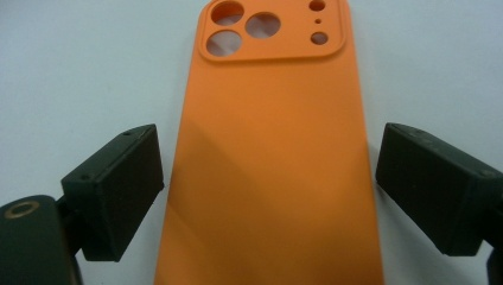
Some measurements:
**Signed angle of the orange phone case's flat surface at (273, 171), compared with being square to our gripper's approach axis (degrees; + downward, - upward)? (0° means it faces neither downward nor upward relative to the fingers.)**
-39

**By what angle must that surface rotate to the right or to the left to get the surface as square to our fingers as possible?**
turn it 8 degrees right

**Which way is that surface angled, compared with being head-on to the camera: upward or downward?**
up

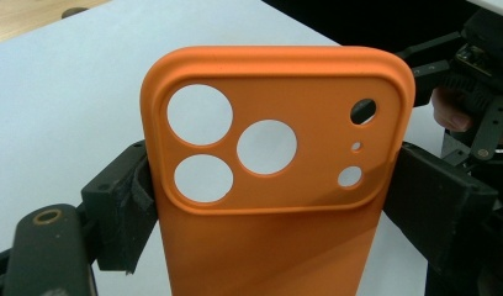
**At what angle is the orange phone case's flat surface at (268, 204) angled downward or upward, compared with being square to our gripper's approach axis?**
5 degrees down

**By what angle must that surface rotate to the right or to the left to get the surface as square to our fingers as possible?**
turn it 7 degrees left

